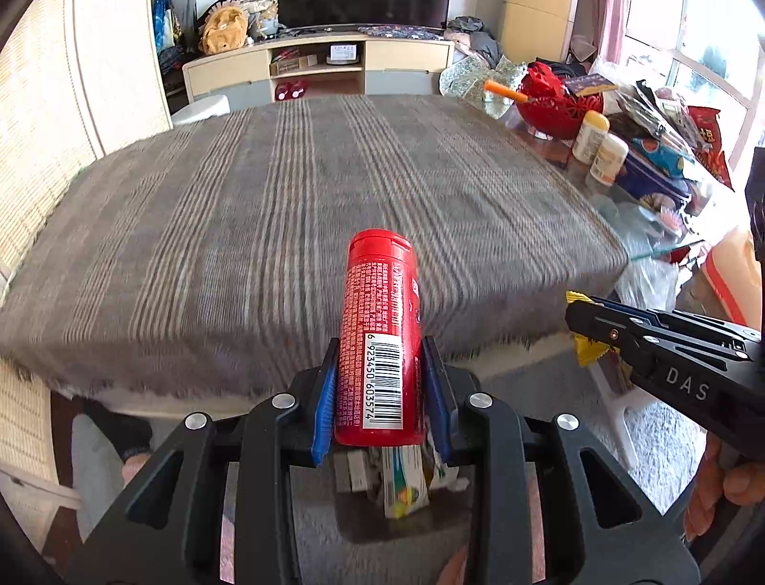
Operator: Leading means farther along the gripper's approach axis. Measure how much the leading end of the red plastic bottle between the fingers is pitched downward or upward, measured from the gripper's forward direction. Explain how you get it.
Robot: Ends: upper <379, 229>; lower <380, 446>
Axis, lower to upper (right, down, forward): (-0.01, -0.85, 0.53)
Fingers: (-0.01, -0.33, 0.94)
Result: 39 degrees upward.
